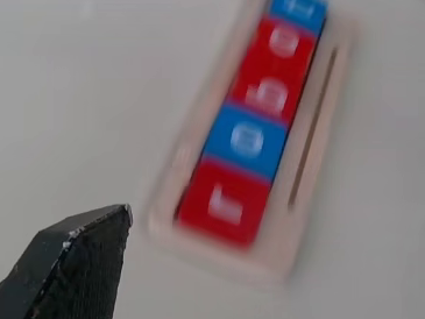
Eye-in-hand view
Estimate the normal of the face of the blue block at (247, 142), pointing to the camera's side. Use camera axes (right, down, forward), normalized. x=0.20, y=-0.55, z=-0.81
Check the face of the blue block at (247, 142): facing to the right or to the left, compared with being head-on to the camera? Right.
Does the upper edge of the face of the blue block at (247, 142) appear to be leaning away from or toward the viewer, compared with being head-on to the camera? Away.
